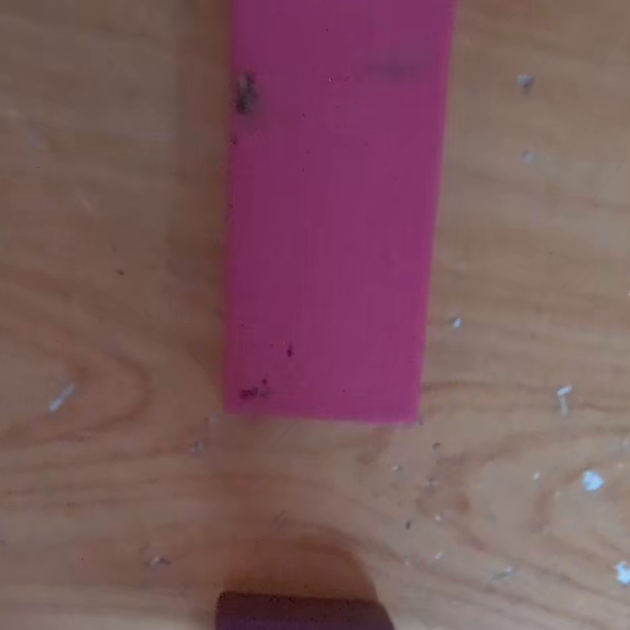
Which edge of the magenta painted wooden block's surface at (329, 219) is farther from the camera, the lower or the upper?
upper
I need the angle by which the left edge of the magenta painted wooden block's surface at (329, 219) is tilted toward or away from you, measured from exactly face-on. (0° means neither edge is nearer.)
toward by 6 degrees
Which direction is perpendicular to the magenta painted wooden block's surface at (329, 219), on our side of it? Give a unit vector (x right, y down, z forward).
x=0.08, y=-0.10, z=-0.99
